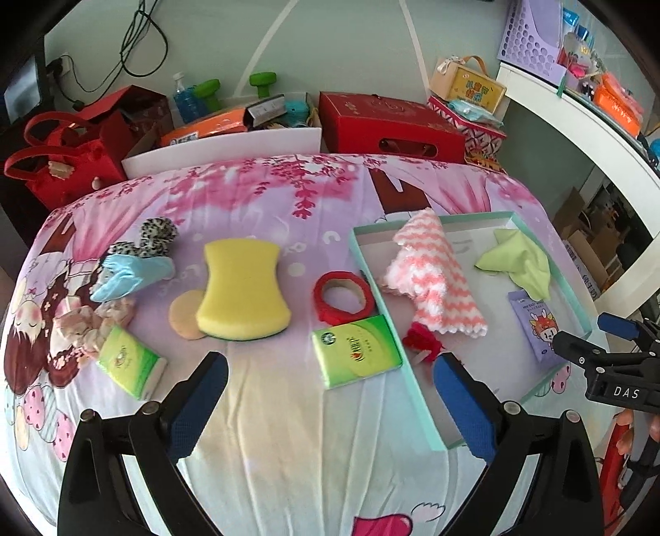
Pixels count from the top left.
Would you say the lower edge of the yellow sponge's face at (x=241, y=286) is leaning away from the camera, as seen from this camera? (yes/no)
No.
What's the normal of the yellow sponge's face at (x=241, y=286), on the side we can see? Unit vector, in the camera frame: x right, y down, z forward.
[0.29, -0.64, -0.71]
